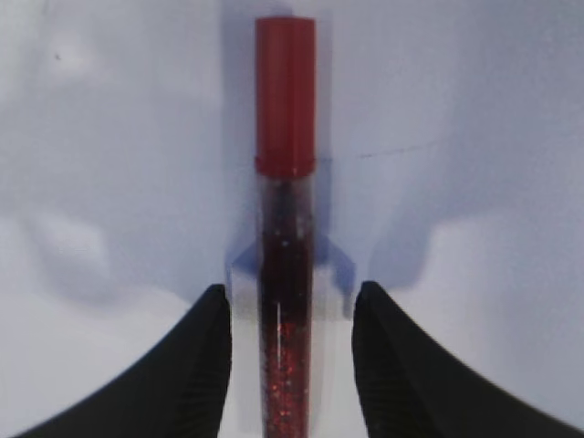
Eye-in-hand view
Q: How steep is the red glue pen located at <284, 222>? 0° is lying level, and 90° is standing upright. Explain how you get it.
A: Ends: upper <282, 16>; lower <286, 437>
Axis, lower to upper (right, down, forward): x=0.00, y=-0.91, z=-0.42
Up: x=-0.03, y=0.45, z=-0.89
Result: 2°.
